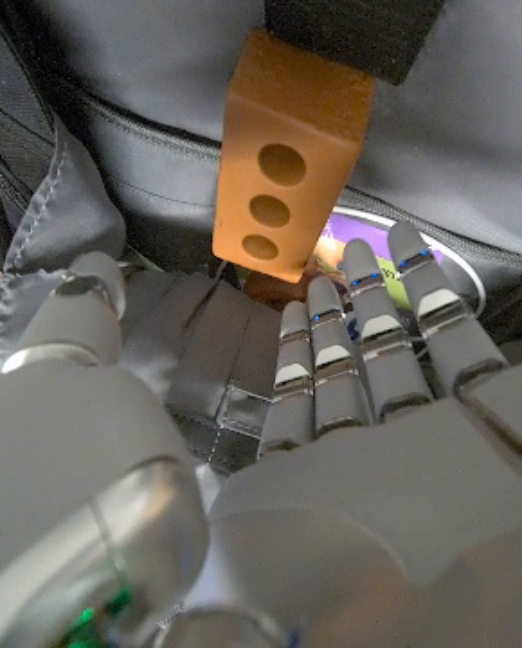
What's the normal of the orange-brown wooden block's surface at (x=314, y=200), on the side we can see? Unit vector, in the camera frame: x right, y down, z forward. (-0.25, 0.87, -0.43)
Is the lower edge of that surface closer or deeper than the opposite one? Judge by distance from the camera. deeper
